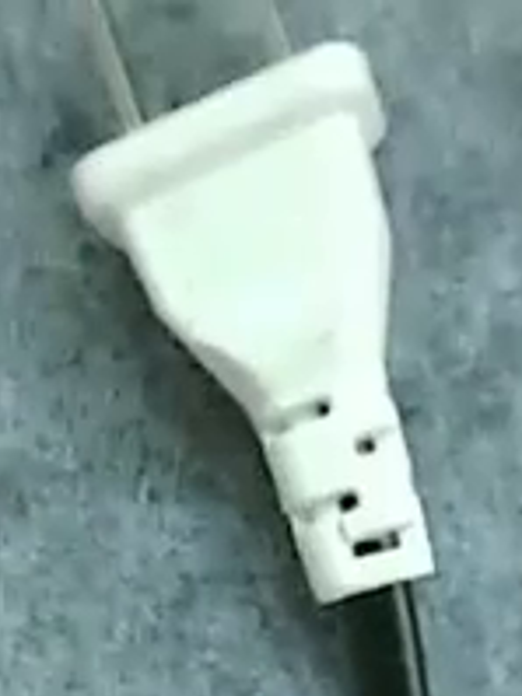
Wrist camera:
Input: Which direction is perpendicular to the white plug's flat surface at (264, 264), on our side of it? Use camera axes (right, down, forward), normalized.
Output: [-0.20, -0.19, -0.96]
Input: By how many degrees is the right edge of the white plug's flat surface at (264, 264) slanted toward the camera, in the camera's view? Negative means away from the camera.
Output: 12
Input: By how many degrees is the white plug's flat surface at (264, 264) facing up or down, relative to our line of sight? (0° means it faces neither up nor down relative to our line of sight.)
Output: 14° up
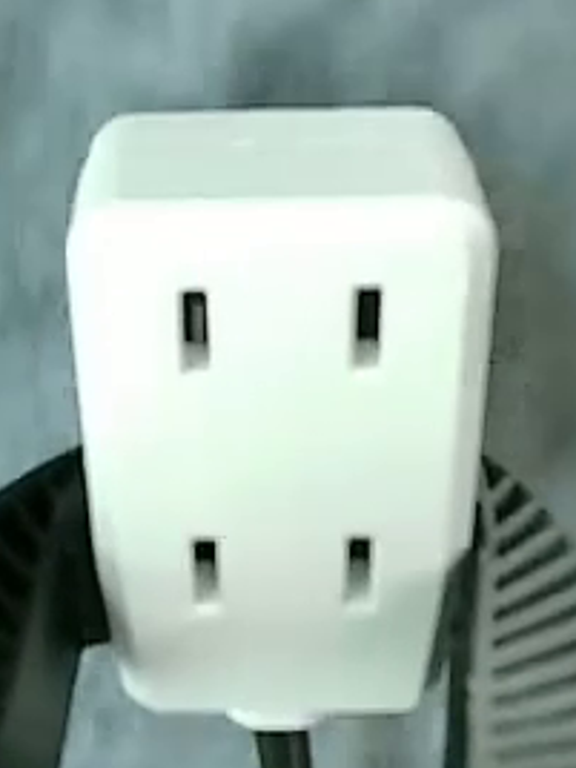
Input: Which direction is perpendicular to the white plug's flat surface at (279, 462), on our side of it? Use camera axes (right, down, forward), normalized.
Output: [0.03, 0.56, -0.83]
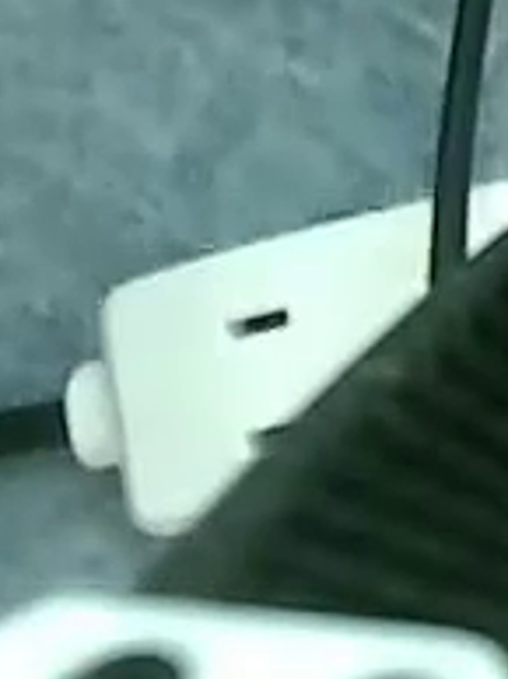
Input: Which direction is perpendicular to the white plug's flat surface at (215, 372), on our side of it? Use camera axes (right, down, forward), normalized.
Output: [-0.22, 0.07, -0.97]
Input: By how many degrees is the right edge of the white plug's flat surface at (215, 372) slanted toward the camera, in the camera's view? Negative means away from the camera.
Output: 14
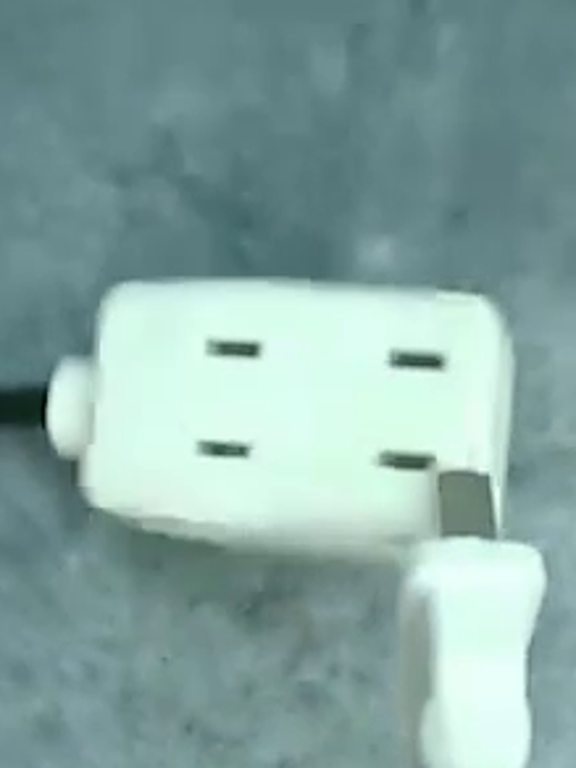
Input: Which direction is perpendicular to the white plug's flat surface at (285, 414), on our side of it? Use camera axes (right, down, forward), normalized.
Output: [-0.23, -0.09, -0.97]
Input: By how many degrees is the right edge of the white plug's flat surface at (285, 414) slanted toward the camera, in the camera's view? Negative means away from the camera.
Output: 13
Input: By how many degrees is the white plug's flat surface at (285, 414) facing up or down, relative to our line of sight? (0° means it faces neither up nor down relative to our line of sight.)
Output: 4° up
